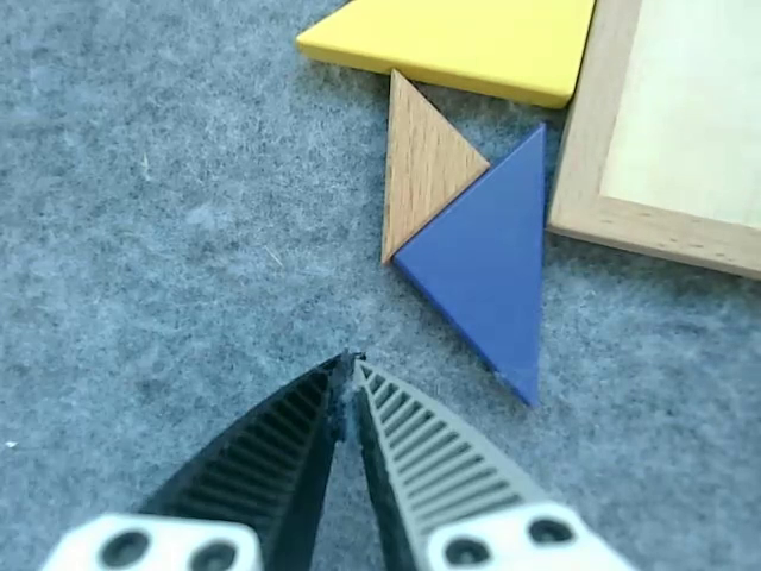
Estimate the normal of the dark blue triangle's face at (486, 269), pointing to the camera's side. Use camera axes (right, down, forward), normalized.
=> [-0.07, -0.10, -0.99]
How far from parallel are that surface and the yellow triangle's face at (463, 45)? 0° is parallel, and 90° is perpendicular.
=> 2 deg
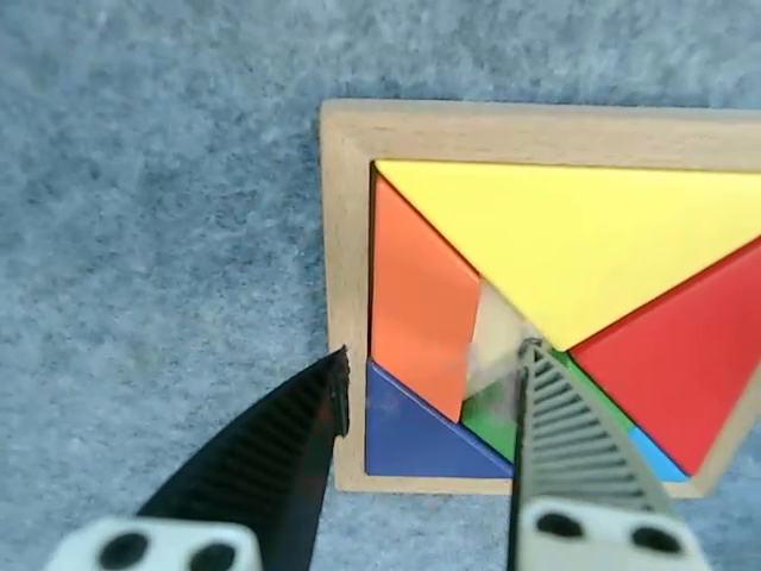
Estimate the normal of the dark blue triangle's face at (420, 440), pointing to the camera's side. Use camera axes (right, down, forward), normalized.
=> [-0.02, 0.56, -0.83]
